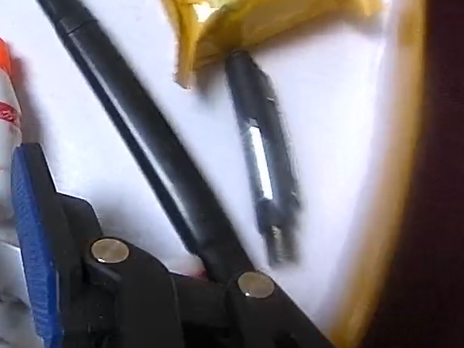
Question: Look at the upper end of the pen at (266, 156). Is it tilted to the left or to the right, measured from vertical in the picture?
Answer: Left.

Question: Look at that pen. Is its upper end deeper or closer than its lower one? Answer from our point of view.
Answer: Deeper.

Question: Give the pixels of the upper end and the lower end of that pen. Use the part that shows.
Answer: (240, 50) and (283, 263)

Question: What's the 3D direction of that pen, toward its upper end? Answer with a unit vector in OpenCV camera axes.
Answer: (-0.21, -0.96, 0.20)

